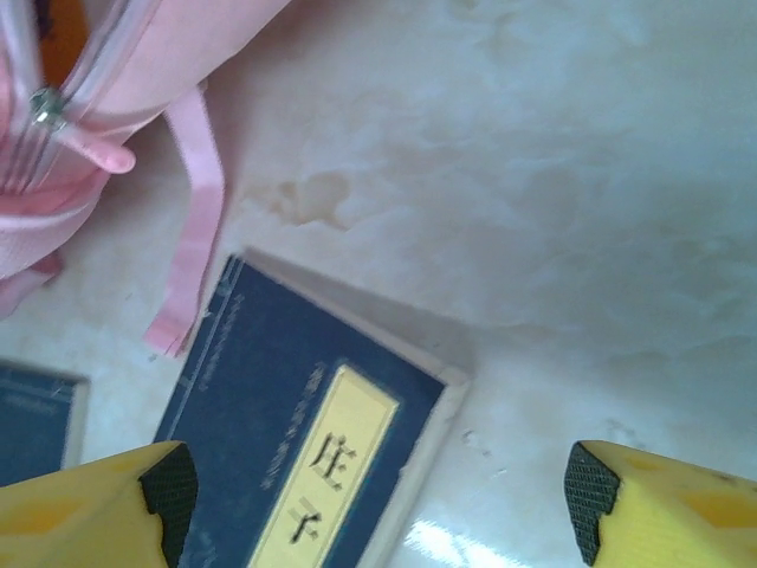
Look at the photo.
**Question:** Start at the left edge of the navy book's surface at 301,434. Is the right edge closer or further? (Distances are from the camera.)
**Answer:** closer

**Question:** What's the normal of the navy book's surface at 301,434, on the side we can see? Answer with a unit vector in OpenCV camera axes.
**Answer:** x=-0.52, y=-0.17, z=-0.84

